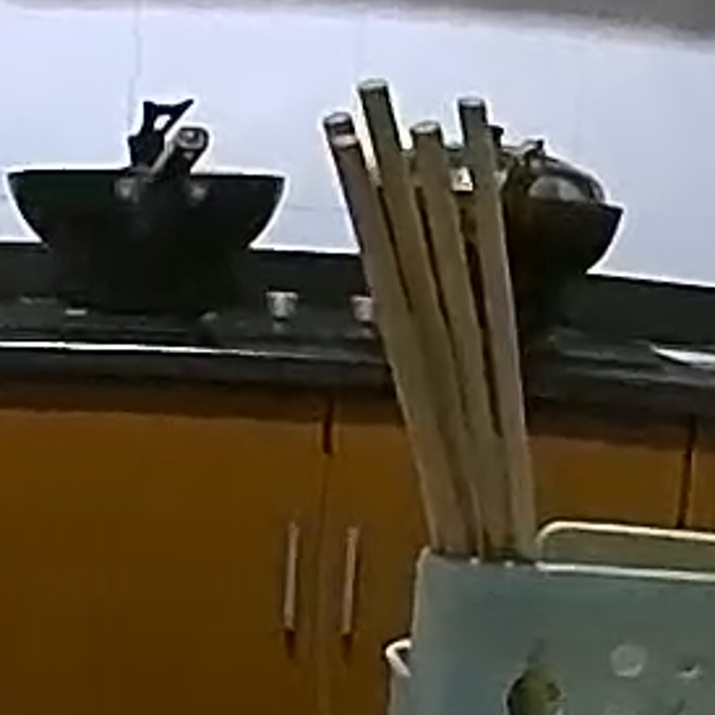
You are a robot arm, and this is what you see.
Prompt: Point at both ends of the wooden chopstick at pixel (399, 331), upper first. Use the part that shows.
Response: (339, 111) and (454, 552)

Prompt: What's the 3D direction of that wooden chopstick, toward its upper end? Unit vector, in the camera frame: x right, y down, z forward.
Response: x=-0.23, y=-0.88, z=-0.42

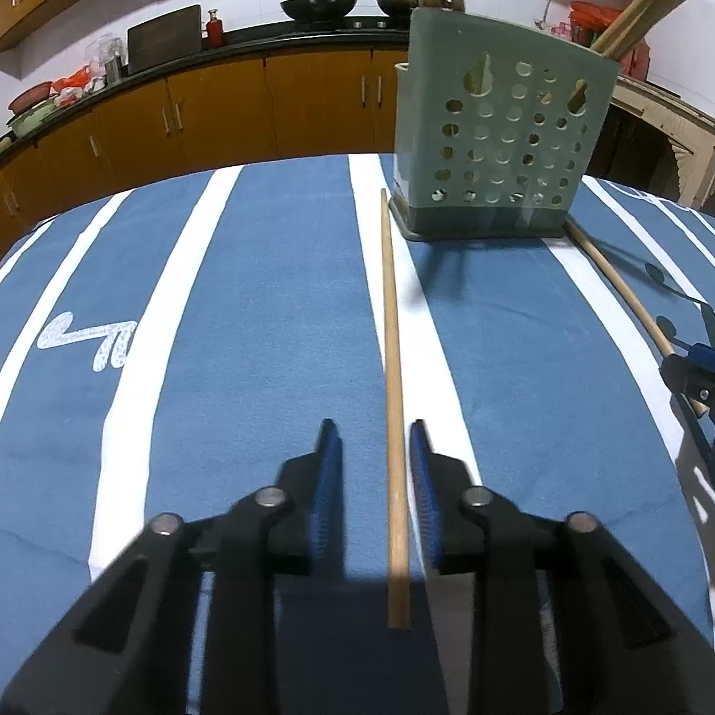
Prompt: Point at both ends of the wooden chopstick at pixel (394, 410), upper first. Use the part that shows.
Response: (384, 188) and (399, 629)

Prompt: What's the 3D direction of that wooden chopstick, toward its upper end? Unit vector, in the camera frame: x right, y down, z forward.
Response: x=0.03, y=-0.80, z=0.61

